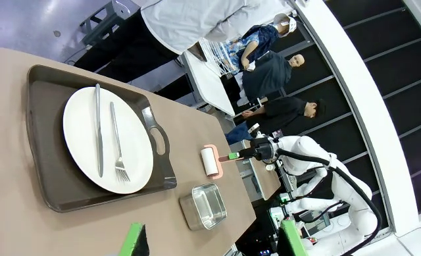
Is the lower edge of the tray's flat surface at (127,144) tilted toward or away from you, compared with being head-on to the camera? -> Toward me
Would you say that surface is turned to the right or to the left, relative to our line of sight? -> To the right
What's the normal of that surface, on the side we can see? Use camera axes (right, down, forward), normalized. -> (0.82, -0.43, -0.38)
